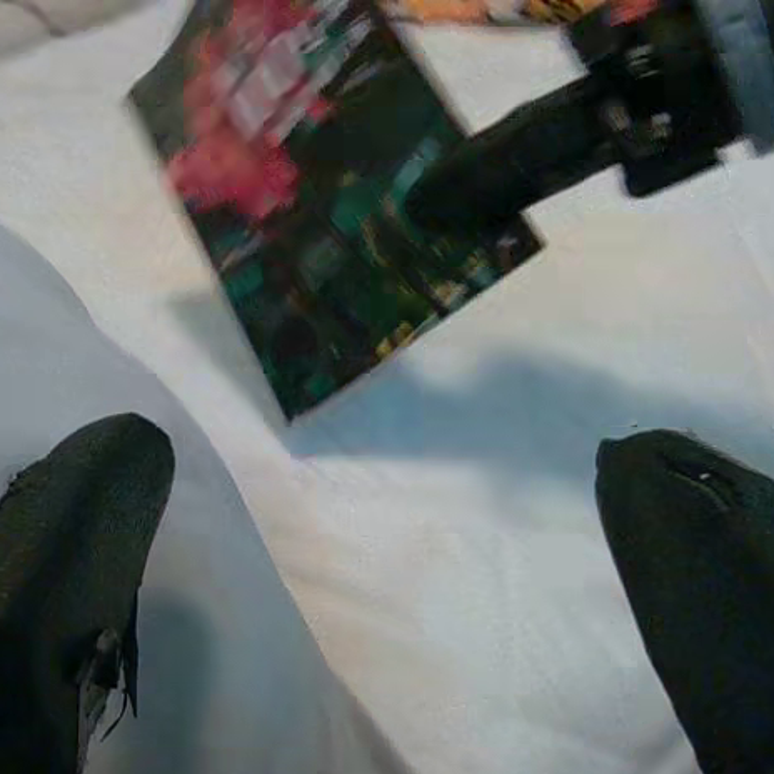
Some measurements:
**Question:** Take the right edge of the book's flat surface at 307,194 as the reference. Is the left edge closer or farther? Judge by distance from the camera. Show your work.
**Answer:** Normal (right, down, forward): [-0.55, 0.20, -0.81]
Result: Farther.

